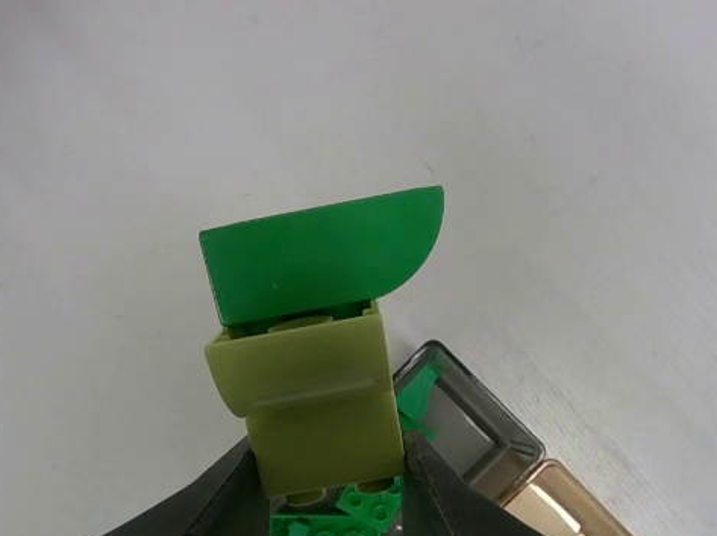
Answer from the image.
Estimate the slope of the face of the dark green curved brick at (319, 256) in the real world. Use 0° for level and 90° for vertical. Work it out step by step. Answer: Normal (right, down, forward): x=0.02, y=0.10, z=-0.99
Up: x=-0.07, y=-0.24, z=-0.97
Result: 20°
